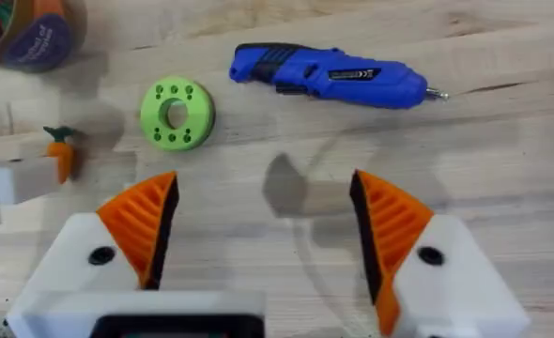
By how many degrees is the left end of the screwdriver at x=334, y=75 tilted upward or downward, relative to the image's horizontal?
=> 11 degrees up
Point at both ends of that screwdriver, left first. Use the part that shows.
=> x=231, y=55 and x=448, y=97
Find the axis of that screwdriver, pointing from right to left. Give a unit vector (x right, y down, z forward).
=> (-0.95, -0.26, 0.18)
